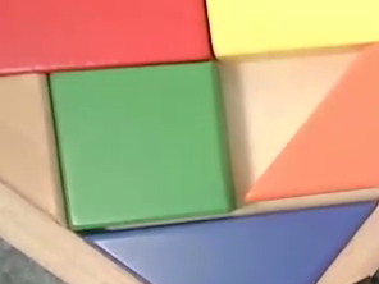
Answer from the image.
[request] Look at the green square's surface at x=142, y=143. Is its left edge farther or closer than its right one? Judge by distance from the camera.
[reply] Farther
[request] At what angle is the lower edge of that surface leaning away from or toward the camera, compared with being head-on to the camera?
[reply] 4° toward
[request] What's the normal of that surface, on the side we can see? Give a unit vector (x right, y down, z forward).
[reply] (-0.25, -0.08, -0.97)
